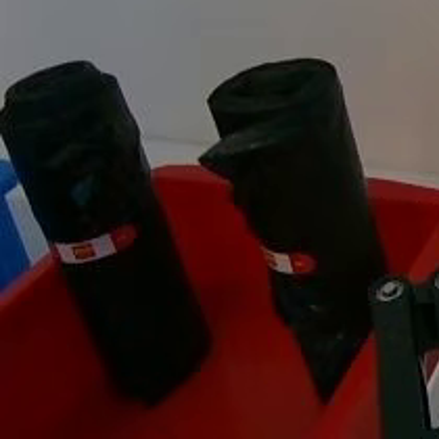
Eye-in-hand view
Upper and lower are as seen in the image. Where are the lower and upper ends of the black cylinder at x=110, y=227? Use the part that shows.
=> x=171, y=391 and x=49, y=68
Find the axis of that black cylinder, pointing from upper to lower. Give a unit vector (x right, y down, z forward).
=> x=0.27, y=0.77, z=0.58
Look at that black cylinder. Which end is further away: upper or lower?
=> lower
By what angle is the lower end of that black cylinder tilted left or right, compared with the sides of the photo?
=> right by 21 deg
